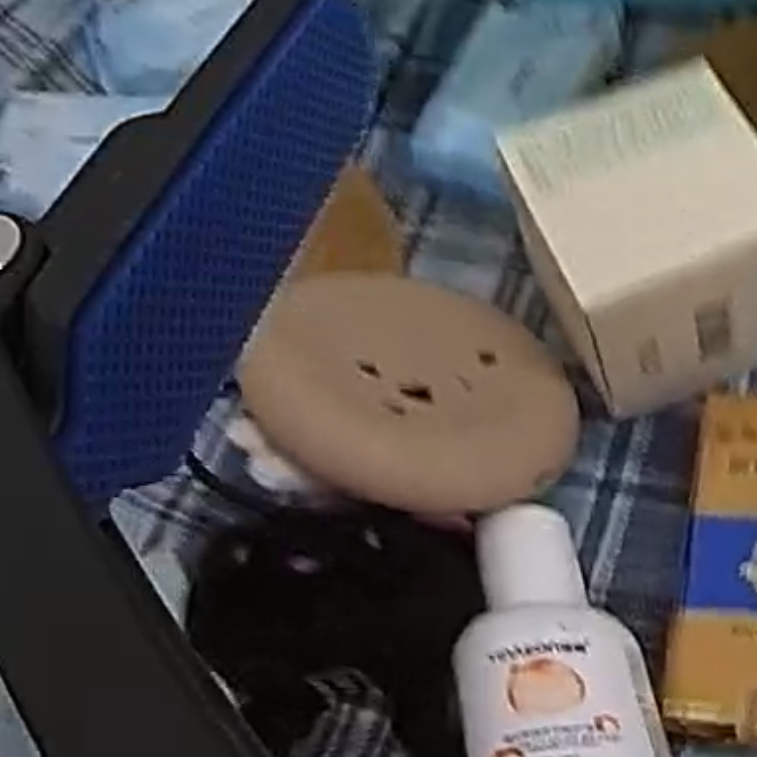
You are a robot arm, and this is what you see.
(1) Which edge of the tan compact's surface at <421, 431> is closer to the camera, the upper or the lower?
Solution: The lower edge.
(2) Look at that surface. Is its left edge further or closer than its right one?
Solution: Closer.
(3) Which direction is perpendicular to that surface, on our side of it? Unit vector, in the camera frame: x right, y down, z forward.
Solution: [0.14, -0.73, -0.67]
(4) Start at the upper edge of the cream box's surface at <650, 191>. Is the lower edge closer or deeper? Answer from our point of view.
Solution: Closer.
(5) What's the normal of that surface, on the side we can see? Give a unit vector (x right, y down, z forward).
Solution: [-0.24, -0.44, -0.87]
